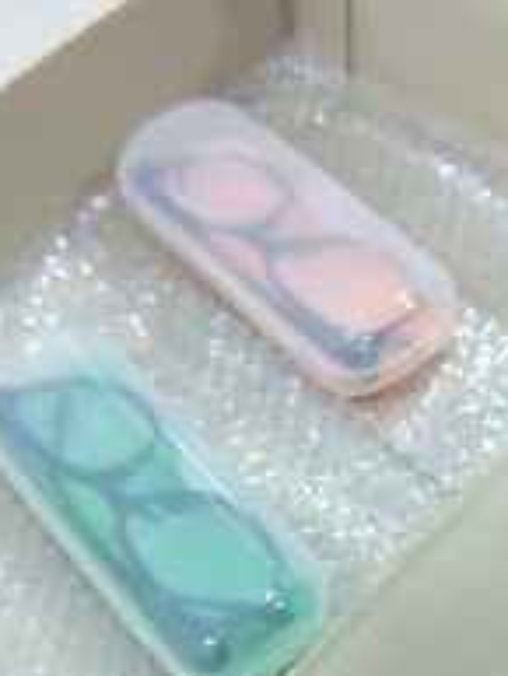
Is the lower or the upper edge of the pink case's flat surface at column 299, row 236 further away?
upper
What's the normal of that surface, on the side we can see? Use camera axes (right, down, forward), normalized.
x=-0.15, y=-0.64, z=-0.75
